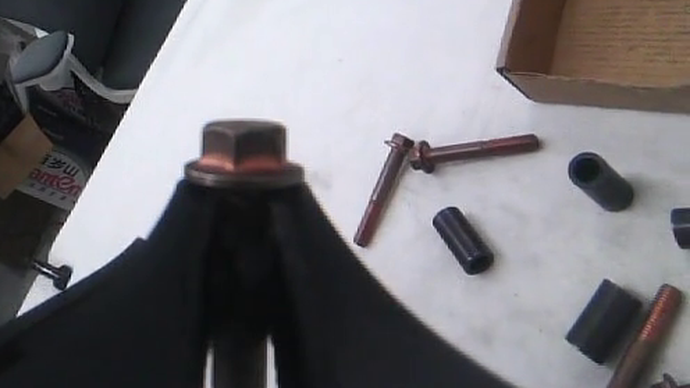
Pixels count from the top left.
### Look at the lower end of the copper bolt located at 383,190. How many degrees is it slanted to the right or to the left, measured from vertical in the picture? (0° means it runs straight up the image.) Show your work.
Ends: lower 360,246; upper 405,136
Result: 22° left

